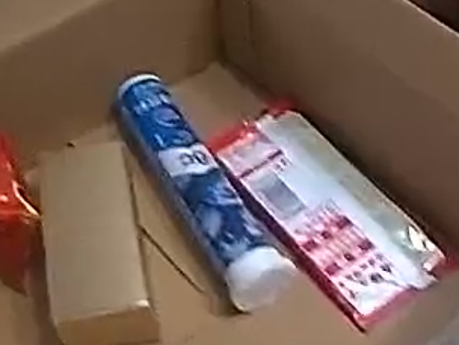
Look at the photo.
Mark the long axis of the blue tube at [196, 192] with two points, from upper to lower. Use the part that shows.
[125, 80] and [270, 301]
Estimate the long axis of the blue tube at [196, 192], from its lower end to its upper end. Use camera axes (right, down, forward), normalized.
x=-0.46, y=-0.67, z=0.59
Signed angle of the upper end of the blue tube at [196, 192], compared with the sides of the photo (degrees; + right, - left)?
-33
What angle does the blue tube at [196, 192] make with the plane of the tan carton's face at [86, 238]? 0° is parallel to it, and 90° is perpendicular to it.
0 deg.
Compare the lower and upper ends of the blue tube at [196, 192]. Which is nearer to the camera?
Lower.
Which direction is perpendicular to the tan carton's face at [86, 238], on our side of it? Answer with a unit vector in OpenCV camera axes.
x=-0.08, y=-0.62, z=-0.78
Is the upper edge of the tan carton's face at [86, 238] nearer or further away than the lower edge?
Further away.
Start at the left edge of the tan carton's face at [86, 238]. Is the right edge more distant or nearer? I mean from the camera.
Nearer.
